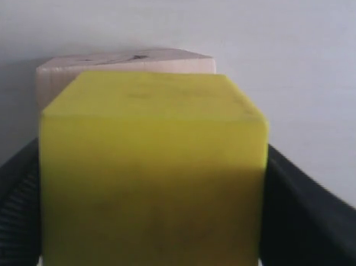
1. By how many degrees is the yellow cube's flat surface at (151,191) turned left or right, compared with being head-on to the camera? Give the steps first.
Normal (right, down, forward): (0.10, 0.31, -0.94)
Result: 2 deg right.
